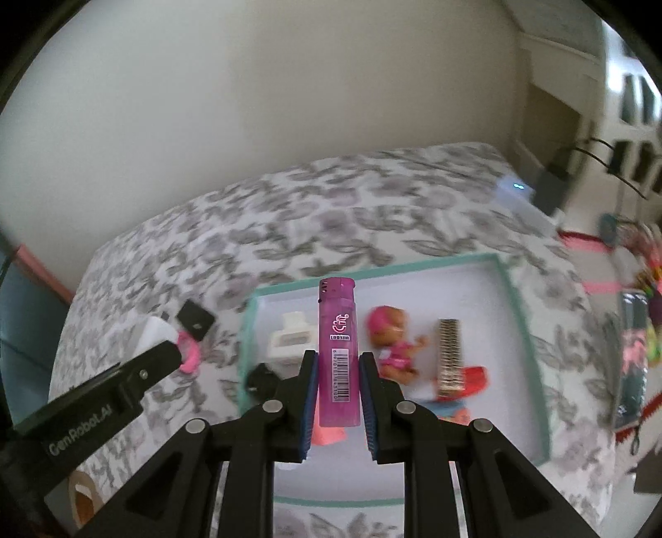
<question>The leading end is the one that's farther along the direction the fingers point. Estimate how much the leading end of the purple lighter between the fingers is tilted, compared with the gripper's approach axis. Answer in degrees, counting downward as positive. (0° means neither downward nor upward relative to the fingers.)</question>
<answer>-52</answer>
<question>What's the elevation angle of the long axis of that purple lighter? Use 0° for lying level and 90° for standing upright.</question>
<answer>8 deg</answer>
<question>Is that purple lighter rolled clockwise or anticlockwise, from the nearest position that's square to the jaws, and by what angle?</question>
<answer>Anticlockwise by 1 deg</answer>
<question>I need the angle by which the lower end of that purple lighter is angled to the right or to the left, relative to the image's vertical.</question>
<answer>Right by 1 deg</answer>
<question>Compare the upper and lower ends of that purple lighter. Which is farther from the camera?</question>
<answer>Upper</answer>
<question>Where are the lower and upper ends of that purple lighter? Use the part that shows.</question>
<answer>x=340, y=426 and x=337, y=276</answer>
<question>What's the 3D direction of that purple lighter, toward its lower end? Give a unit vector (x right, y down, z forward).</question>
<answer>[0.01, 0.89, -0.47]</answer>
